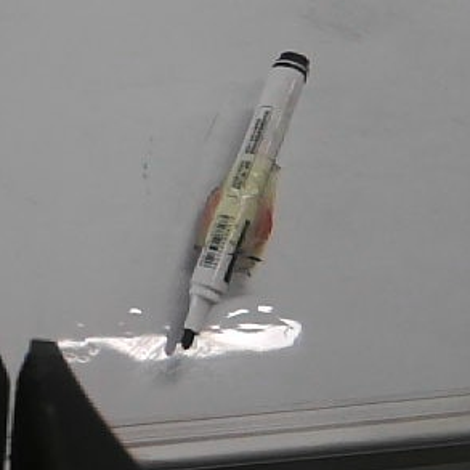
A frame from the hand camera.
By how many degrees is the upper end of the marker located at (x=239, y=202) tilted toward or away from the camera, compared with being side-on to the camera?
away from the camera by 19 degrees
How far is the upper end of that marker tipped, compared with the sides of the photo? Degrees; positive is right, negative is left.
21
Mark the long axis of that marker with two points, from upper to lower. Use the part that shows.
(x=297, y=53) and (x=183, y=347)
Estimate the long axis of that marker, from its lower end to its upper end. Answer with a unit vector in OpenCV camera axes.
(0.34, -0.90, 0.28)
